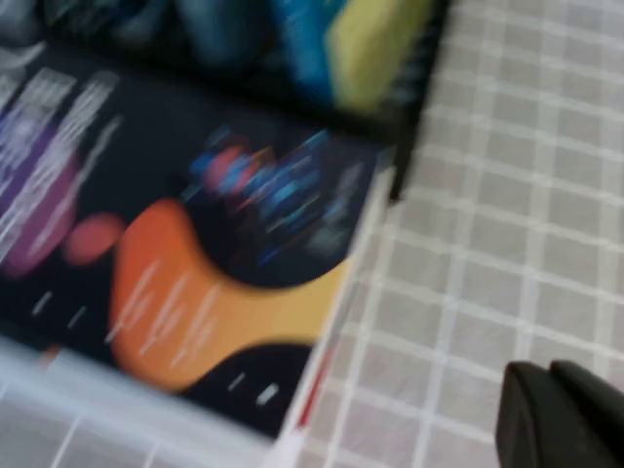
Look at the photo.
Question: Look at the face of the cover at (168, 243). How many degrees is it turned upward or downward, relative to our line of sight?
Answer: 24° upward

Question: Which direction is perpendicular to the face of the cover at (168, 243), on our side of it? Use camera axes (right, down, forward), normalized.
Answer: (0.00, -0.42, -0.91)

